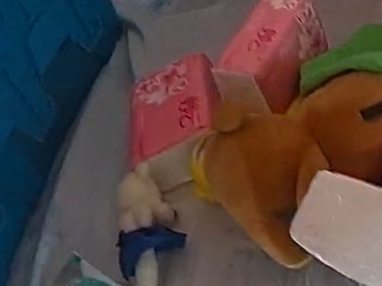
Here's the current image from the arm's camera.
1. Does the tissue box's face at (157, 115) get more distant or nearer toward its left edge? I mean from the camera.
more distant
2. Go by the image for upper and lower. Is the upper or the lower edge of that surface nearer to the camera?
the lower edge
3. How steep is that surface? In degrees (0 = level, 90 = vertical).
4 degrees
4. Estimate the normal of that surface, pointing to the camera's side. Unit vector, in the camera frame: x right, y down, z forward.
(-0.47, -0.59, -0.65)
